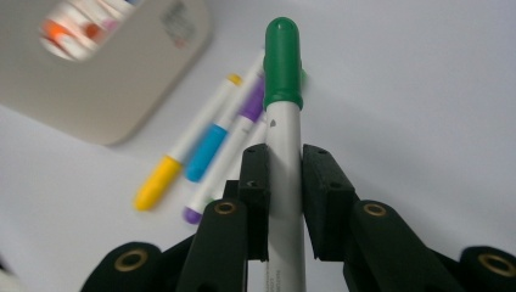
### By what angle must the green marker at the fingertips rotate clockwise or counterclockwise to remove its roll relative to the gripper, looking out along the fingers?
Turn it 2° CCW.

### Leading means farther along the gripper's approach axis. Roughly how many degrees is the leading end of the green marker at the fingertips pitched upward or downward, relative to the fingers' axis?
54° up.

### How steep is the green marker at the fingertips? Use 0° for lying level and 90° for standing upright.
3°.

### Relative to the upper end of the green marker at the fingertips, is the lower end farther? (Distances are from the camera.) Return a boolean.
False

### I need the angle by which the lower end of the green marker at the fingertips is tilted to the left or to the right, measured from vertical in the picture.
0°.

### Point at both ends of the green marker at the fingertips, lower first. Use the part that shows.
(285,290) and (284,17)

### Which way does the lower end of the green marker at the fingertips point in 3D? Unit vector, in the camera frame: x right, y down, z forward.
[-0.03, 0.95, -0.31]

